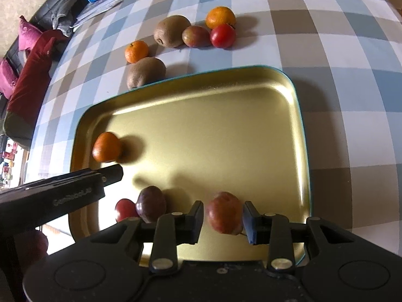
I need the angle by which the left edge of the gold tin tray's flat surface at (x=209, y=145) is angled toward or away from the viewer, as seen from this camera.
18° away from the viewer

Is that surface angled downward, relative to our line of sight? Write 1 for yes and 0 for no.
0

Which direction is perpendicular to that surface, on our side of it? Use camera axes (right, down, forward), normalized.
[-0.34, -0.24, -0.91]

